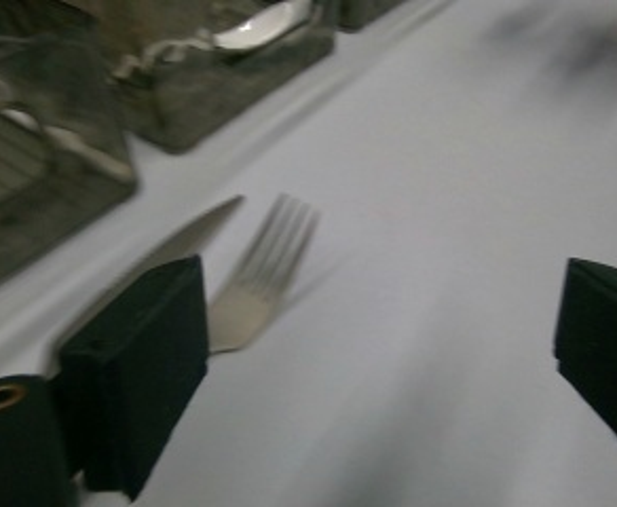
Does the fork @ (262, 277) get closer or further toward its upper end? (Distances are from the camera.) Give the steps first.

Ends: upper (305, 203); lower (217, 354)
Axis, lower to upper (right, down, forward): (0.37, -0.71, 0.60)
Result: further

